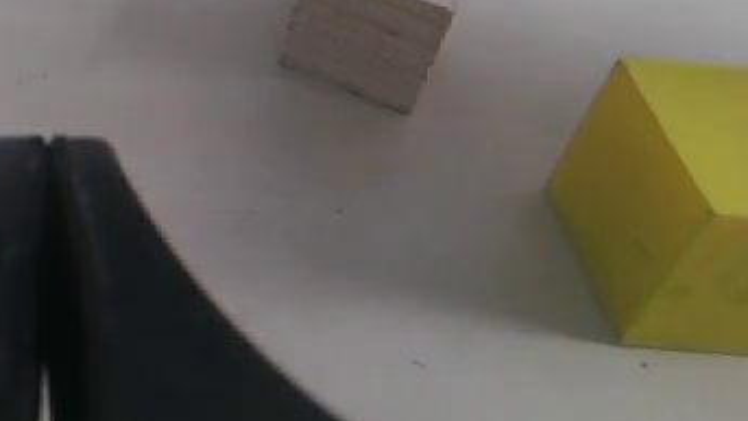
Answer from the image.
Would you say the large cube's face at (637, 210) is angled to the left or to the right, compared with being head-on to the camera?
left
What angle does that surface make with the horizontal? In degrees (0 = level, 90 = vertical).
89 deg
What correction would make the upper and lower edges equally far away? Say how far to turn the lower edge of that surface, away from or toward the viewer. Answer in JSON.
{"turn": "none", "degrees": 0}
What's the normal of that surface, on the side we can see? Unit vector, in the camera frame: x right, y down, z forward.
[-0.94, -0.01, -0.34]
